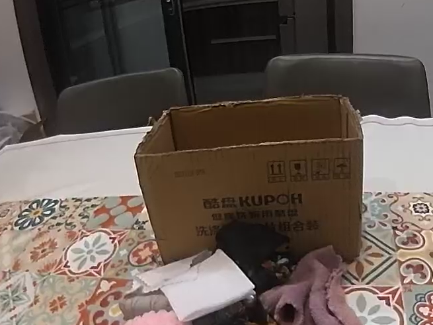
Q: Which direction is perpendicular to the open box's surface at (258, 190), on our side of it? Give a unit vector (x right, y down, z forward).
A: x=-0.16, y=0.46, z=-0.87
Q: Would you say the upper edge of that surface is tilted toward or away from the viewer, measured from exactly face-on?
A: Toward
